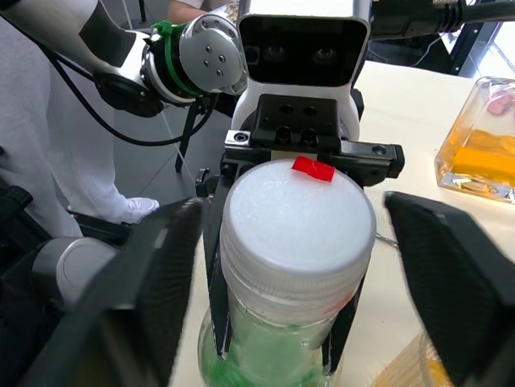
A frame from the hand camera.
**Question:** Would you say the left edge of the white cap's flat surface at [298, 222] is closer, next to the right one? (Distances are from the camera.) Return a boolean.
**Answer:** True

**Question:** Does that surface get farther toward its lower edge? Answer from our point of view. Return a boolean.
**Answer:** False

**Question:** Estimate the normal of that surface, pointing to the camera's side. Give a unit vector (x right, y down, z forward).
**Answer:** [0.08, -0.66, -0.75]

